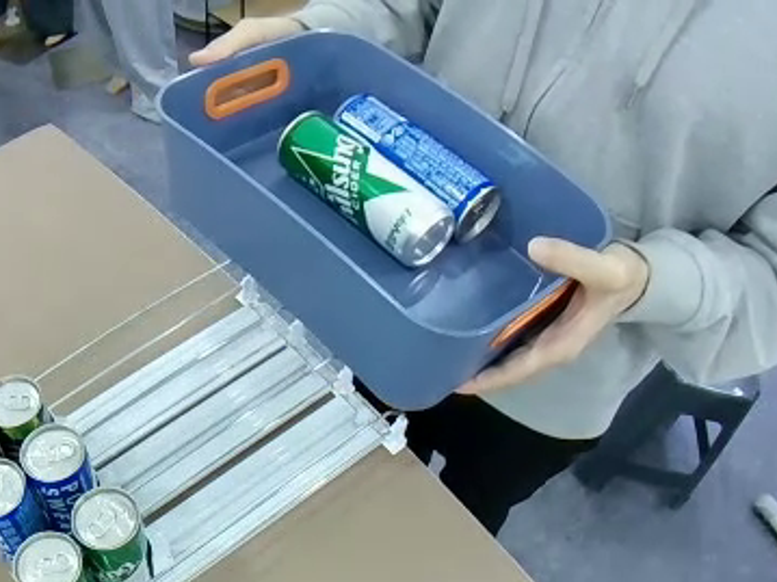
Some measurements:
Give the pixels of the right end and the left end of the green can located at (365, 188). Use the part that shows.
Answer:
(441, 250) and (285, 129)
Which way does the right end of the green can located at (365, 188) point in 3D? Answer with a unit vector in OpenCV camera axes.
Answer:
x=0.71, y=0.63, z=-0.31
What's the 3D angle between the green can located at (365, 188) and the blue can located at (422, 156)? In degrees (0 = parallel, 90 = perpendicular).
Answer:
2 degrees
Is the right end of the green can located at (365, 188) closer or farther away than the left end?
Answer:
Closer
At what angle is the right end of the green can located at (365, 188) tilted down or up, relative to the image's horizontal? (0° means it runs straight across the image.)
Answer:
Down by 38 degrees
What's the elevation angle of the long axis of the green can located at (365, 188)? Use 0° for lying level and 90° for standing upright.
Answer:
3 degrees
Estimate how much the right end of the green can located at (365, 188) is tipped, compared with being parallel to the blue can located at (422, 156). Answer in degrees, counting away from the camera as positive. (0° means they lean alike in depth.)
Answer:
-2
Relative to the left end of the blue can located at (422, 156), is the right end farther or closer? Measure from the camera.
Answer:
Closer
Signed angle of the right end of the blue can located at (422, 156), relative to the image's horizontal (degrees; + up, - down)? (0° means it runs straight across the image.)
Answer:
-36
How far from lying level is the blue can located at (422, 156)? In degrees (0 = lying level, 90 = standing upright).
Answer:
4 degrees
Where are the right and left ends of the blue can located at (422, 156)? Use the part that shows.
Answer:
(498, 214) and (343, 102)
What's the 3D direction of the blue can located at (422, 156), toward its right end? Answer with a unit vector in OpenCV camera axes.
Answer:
x=0.73, y=0.62, z=-0.28
